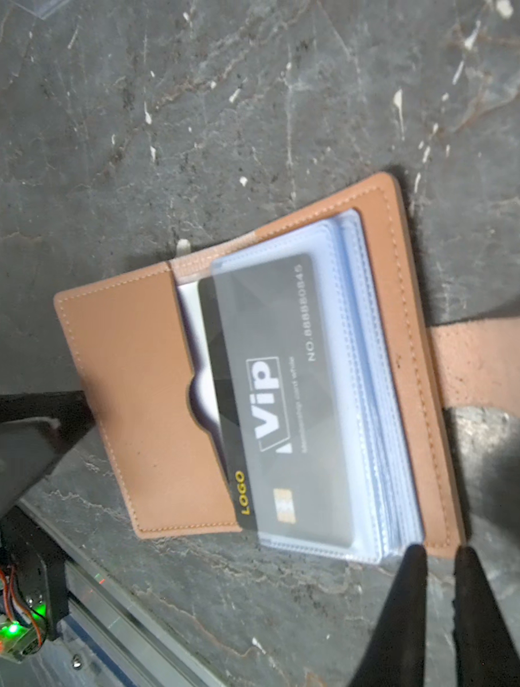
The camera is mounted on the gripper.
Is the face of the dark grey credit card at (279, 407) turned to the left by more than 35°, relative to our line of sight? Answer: Yes.
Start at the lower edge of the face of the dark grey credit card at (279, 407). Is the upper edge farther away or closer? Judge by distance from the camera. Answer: Closer.
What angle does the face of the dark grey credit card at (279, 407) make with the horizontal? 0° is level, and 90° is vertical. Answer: 3°.
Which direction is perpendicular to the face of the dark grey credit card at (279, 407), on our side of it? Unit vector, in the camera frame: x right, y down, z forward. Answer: [-0.77, 0.12, -0.63]
